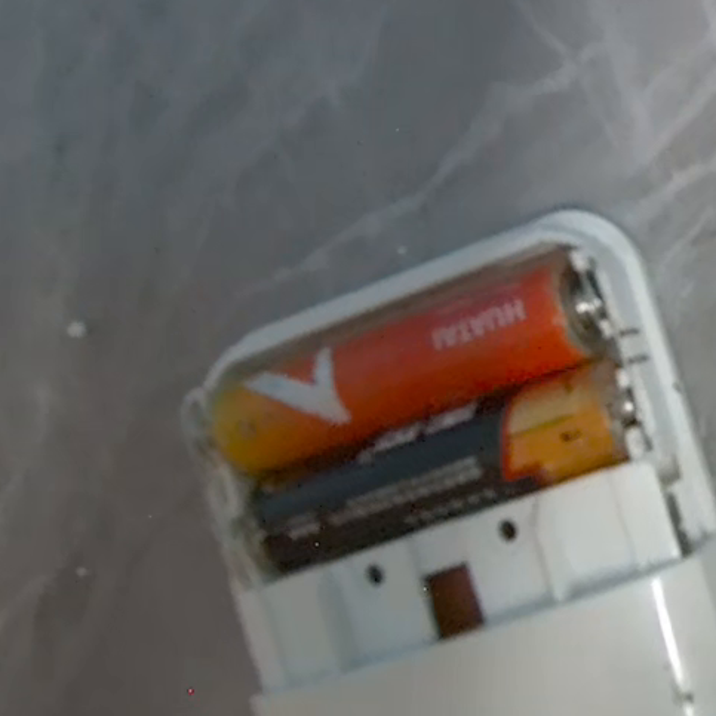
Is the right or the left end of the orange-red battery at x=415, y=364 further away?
Left.

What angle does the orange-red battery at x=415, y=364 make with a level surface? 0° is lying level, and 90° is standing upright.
2°.

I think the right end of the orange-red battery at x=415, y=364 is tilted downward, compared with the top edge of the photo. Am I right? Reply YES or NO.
NO

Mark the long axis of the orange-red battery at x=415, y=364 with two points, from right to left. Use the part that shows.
x=589, y=289 and x=218, y=449

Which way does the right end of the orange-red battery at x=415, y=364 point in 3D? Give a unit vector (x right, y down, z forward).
[0.74, -0.33, -0.59]

